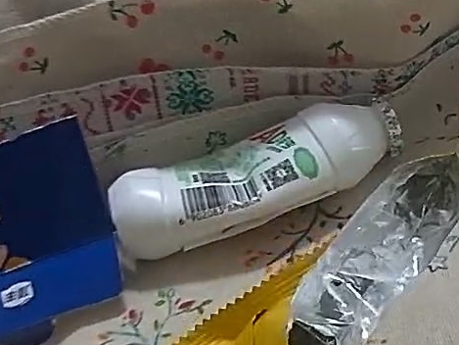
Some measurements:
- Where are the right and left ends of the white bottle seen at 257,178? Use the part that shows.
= 398,125 and 117,236
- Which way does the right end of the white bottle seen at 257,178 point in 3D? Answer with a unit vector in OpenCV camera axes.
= [0.93, -0.37, 0.03]
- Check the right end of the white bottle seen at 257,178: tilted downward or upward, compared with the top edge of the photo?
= upward
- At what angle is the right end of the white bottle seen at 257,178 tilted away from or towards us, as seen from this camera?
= 4° away from us
